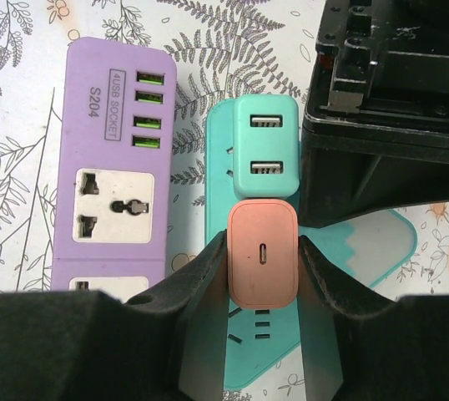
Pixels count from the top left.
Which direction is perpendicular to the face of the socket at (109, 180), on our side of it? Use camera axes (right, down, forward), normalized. [0.19, -0.02, -0.98]
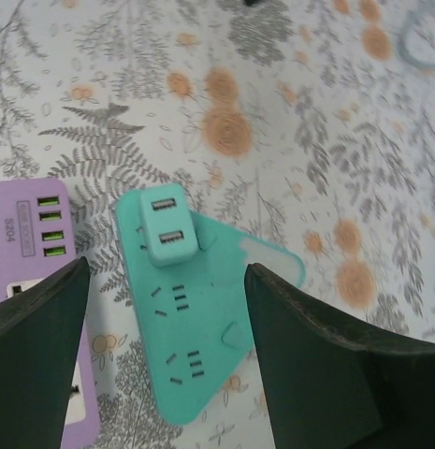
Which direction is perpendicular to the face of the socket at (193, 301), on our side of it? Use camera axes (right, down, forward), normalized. [0.29, -0.10, -0.95]
